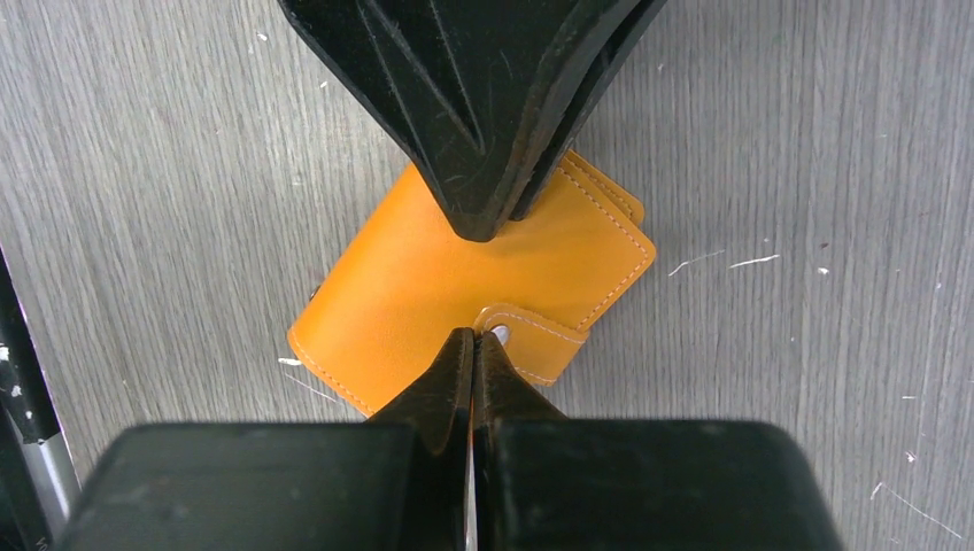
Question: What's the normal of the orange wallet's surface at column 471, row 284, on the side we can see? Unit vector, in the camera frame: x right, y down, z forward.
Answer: x=0.03, y=0.20, z=-0.98

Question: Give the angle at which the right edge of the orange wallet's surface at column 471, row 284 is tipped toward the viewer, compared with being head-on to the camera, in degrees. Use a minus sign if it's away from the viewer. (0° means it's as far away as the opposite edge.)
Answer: 0

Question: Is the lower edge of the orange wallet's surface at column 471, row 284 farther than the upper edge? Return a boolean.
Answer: true

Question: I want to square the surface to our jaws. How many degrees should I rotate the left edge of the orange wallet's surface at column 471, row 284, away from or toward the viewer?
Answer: turn it 1° away from the viewer

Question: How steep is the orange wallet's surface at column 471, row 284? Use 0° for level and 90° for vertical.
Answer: 3°

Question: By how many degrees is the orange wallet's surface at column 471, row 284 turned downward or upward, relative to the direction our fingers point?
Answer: 38° upward

